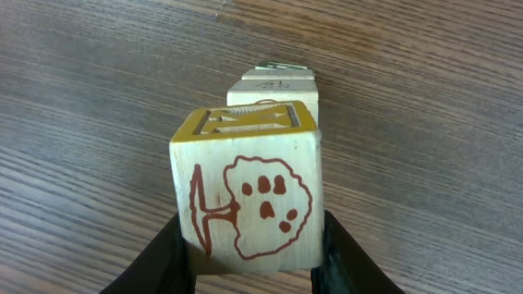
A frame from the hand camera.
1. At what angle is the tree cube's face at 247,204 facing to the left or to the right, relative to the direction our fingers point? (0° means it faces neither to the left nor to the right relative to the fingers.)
right by 1 degree
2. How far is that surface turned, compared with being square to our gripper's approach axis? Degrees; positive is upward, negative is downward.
19
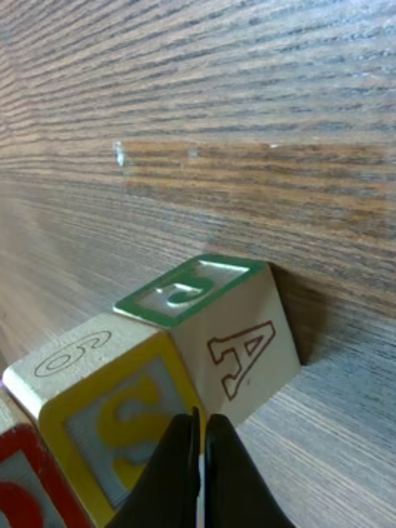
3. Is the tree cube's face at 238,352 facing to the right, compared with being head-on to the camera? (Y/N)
Y
